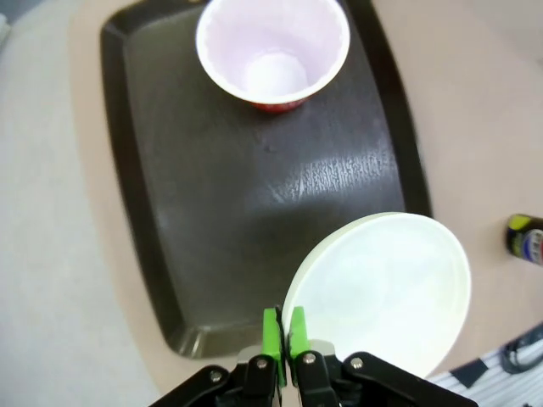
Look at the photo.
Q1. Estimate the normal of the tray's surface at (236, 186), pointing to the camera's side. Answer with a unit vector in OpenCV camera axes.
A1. [-0.05, 0.07, -1.00]

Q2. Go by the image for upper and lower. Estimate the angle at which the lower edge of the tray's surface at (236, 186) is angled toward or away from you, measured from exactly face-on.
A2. 1° away from me

